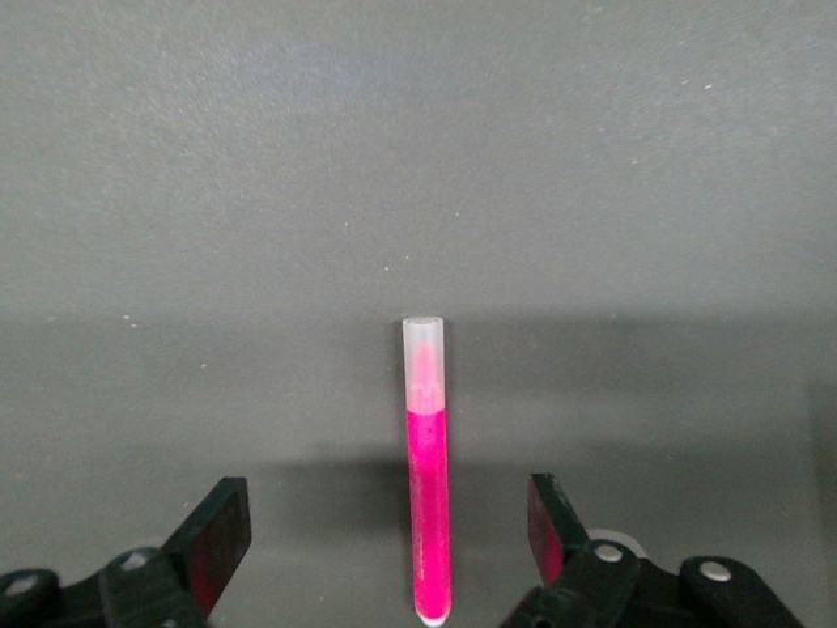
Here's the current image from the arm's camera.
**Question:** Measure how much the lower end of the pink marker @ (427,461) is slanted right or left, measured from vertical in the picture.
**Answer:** 2 degrees right

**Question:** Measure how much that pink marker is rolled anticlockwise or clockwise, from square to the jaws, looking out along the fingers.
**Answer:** 1 degree anticlockwise

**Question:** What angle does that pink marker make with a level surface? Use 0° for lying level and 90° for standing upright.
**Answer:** 1 degree

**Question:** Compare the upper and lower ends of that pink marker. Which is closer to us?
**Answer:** upper

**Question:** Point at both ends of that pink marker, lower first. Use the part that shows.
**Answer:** (432,626) and (423,318)

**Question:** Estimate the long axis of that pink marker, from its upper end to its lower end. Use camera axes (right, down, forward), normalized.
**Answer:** [0.03, 0.99, 0.17]

